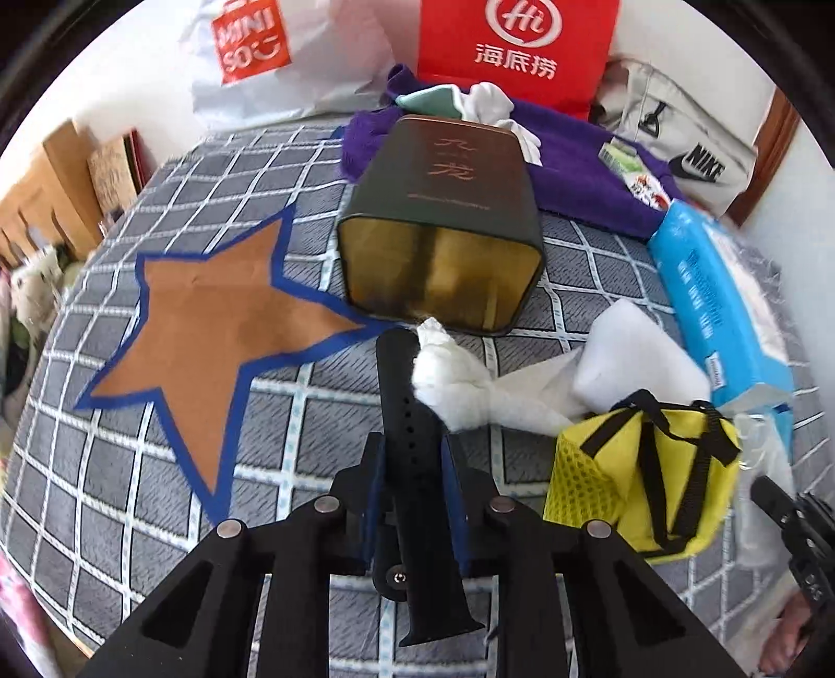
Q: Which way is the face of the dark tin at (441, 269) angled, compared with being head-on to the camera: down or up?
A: Down
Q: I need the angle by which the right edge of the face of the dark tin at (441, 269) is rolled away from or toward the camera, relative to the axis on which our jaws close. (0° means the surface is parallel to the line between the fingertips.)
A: Toward the camera by 9°
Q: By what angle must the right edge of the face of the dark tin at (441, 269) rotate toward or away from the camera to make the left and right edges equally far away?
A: Turn it away from the camera by 9°
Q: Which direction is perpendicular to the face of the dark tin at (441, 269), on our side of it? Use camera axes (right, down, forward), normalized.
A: (-0.15, 0.84, -0.51)
